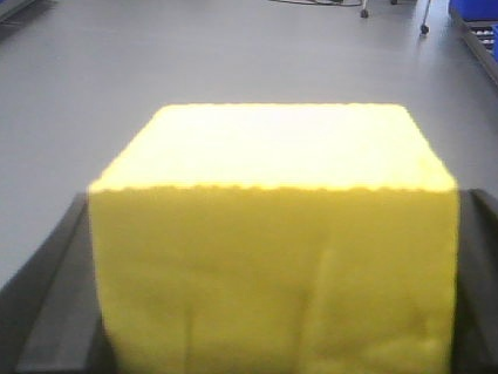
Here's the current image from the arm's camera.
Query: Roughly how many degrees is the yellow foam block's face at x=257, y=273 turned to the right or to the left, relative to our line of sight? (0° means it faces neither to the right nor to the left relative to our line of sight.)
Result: Left by 4 degrees.
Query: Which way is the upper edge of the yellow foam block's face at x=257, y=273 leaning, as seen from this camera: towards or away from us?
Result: Towards.
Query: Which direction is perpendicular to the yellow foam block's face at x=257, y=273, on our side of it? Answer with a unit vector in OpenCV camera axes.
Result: (-0.07, 0.48, -0.88)
